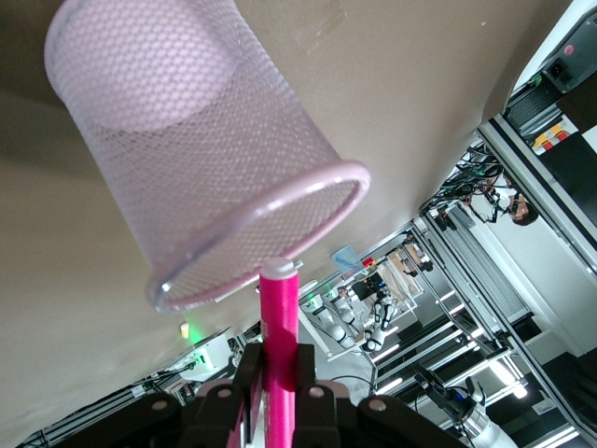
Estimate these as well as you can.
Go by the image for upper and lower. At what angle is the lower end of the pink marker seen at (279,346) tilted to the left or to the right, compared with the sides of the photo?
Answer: 1 deg right.
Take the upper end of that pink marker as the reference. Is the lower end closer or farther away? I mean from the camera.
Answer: Farther away.
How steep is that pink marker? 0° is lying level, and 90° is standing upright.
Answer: 48 deg.
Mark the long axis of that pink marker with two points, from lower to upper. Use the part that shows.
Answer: (282,447) and (278,258)
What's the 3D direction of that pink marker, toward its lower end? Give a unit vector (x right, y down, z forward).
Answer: x=0.00, y=0.97, z=0.24
